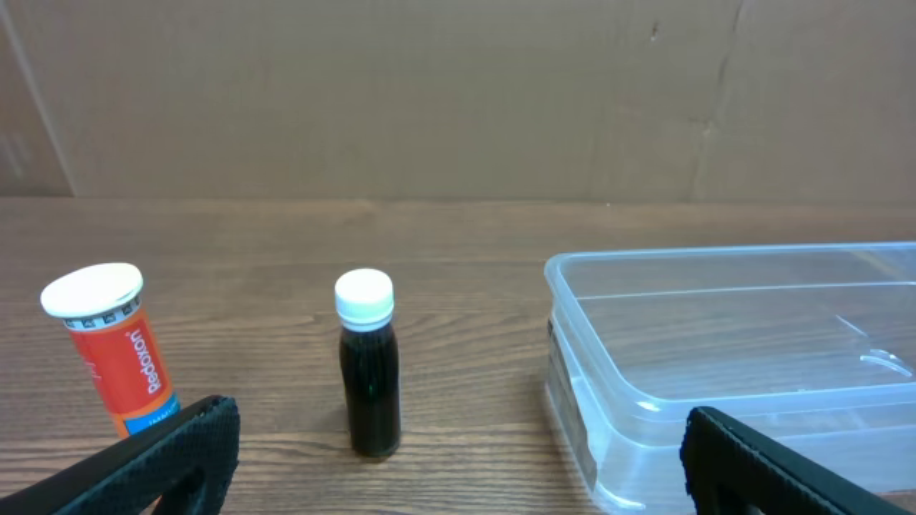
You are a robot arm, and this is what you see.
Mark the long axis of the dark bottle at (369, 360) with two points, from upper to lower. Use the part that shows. (363, 269) and (377, 457)
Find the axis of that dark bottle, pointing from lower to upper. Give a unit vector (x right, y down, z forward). x=0.01, y=-0.93, z=-0.38
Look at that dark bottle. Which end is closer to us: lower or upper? The upper end.
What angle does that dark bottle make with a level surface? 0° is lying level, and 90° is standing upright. 82 deg.
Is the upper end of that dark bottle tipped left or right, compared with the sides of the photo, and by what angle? 4 deg left.
